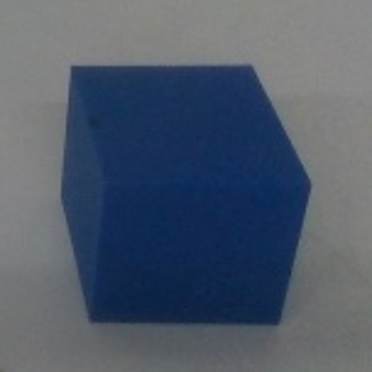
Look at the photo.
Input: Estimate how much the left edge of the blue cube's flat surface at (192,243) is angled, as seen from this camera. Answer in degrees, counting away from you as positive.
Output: -15
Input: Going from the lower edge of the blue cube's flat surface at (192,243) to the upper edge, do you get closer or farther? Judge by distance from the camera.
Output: Closer
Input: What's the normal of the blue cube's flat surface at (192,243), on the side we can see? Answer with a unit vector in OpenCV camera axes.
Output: x=0.20, y=0.63, z=-0.75
